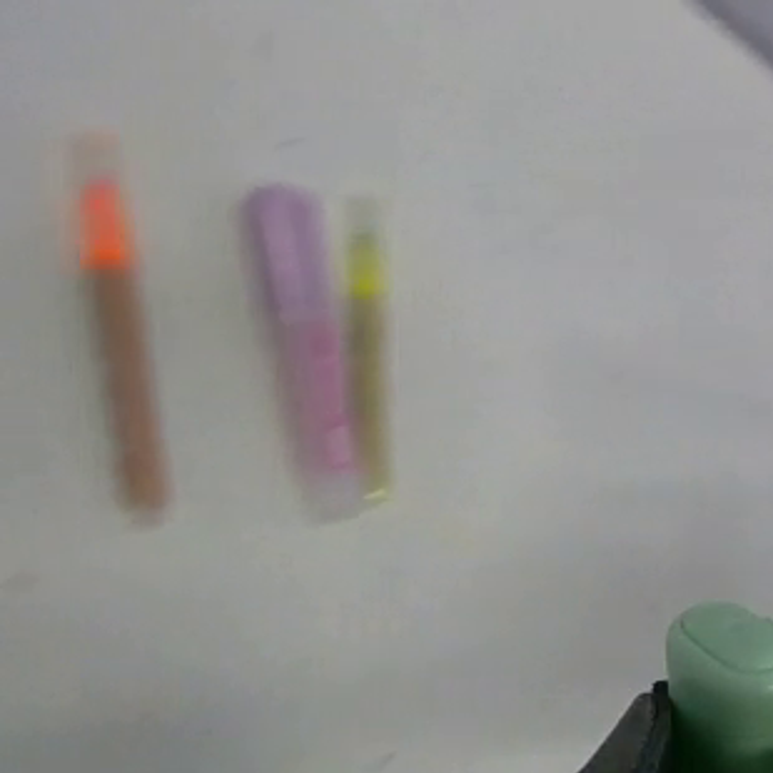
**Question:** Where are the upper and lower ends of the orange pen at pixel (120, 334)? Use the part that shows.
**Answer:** (88, 133) and (148, 515)

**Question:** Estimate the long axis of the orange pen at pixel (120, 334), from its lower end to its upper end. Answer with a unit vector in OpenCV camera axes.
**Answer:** [-0.08, -0.99, 0.12]

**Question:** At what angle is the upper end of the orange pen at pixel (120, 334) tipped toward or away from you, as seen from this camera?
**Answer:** 10 degrees away

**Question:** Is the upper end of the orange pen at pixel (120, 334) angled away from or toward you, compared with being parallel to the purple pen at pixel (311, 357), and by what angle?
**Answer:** 6 degrees away

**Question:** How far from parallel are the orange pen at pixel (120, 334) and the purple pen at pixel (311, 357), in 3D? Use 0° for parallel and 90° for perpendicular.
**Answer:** 7 degrees

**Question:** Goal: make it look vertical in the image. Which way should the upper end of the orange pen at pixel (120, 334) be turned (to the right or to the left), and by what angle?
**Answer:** turn it 9 degrees right

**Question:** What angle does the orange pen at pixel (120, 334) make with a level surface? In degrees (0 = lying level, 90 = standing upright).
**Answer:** 1 degree

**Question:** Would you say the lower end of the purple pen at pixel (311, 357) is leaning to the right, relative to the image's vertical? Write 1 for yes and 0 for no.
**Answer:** 1

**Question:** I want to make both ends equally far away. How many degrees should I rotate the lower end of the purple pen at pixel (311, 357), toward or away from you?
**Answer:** turn it 2 degrees away from me

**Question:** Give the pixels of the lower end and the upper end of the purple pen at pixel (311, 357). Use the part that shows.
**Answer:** (336, 516) and (284, 185)

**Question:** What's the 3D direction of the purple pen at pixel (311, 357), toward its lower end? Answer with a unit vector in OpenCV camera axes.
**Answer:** [0.10, 0.99, -0.01]

